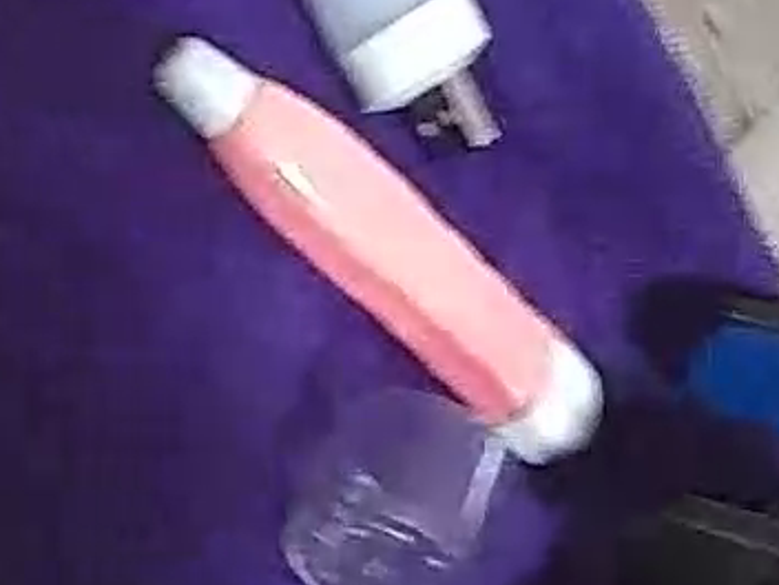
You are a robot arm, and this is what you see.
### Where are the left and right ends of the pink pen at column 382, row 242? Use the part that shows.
column 166, row 51 and column 586, row 442

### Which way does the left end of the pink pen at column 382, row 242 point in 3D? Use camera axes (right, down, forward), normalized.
[-0.70, -0.60, -0.37]

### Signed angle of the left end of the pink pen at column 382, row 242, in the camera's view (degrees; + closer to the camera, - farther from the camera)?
21

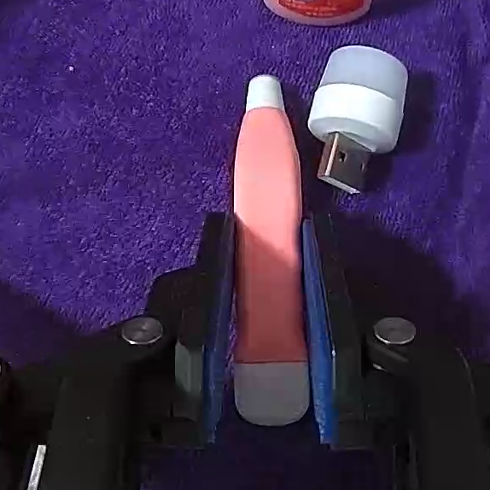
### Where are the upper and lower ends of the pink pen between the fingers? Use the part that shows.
column 264, row 75 and column 274, row 425

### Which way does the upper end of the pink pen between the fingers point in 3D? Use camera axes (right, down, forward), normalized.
[-0.01, -0.95, 0.31]

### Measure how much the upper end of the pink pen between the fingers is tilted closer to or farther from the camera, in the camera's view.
19 degrees farther from the camera

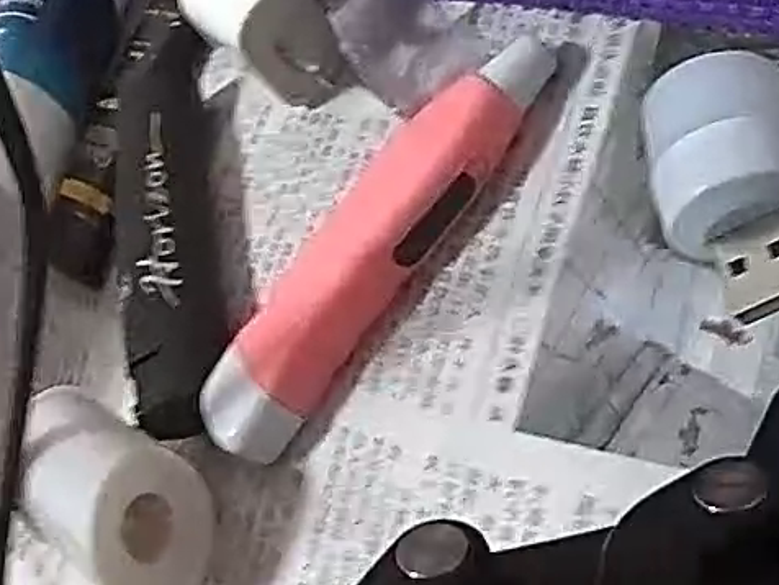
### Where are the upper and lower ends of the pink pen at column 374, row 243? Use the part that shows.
column 542, row 42 and column 226, row 453

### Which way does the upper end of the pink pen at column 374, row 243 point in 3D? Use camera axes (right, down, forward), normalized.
[0.64, -0.76, -0.11]

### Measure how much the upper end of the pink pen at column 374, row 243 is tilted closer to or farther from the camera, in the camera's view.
5 degrees closer to the camera

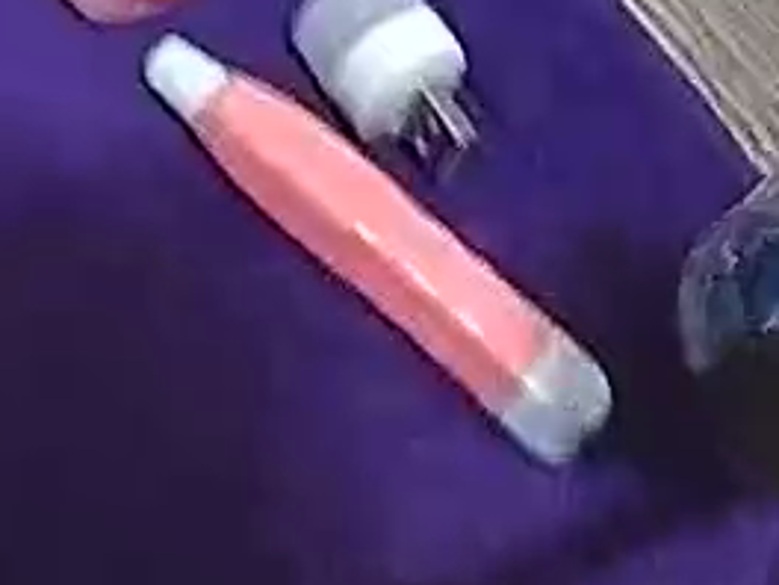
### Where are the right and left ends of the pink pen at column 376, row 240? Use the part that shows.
column 596, row 434 and column 148, row 55

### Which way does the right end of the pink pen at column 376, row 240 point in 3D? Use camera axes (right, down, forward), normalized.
[0.77, 0.63, 0.00]

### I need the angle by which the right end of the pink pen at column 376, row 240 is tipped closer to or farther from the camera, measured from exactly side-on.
2 degrees closer to the camera

